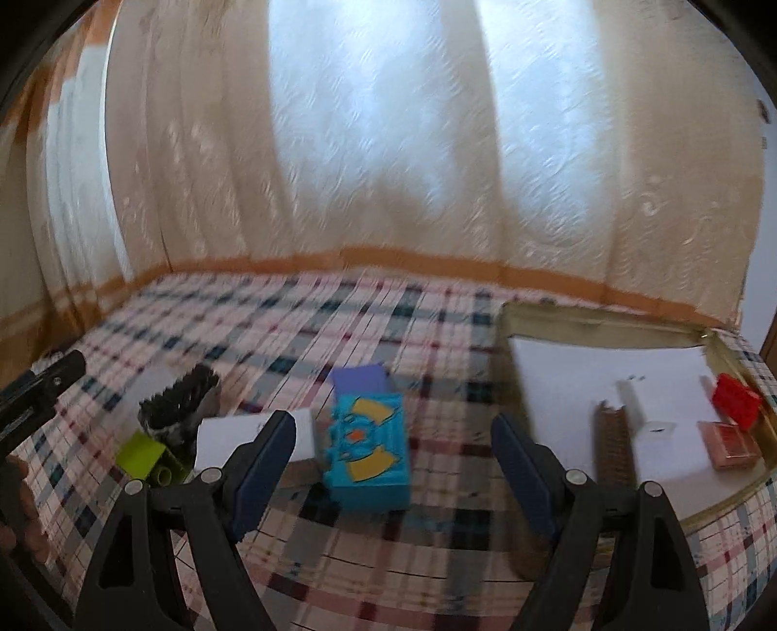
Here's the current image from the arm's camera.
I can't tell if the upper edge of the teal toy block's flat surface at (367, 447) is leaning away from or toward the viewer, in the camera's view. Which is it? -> away
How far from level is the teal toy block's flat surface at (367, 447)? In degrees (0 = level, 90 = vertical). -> 1 degree
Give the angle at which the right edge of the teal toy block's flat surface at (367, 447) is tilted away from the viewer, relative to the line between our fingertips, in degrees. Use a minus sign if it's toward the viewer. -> -1
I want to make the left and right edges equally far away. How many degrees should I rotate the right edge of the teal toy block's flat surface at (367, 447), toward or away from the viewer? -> turn it 5 degrees away from the viewer
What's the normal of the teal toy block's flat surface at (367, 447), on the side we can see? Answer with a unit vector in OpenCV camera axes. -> [-0.03, -0.86, -0.50]
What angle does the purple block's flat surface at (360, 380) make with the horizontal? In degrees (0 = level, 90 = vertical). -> 1 degree
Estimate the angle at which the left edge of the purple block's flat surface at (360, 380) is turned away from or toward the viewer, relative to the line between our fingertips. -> 2 degrees away
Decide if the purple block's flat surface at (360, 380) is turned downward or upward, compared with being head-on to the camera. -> up
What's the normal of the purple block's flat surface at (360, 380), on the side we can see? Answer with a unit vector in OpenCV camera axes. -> [-0.03, -0.87, -0.49]
